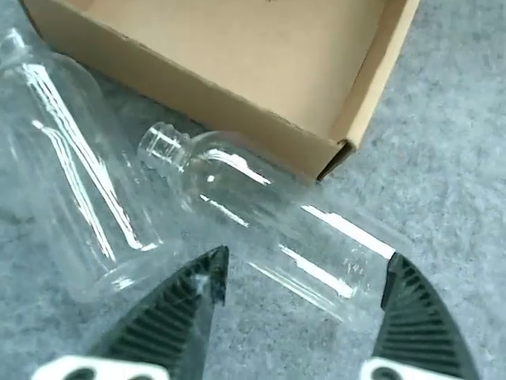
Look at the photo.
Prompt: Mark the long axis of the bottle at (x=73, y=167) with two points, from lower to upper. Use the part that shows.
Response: (x=120, y=289) and (x=21, y=27)

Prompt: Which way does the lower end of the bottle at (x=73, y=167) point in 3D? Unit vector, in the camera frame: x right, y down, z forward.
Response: x=0.44, y=0.87, z=-0.23

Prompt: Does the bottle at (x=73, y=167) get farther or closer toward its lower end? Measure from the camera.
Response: closer

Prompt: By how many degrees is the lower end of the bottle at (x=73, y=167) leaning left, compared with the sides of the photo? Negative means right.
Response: -21

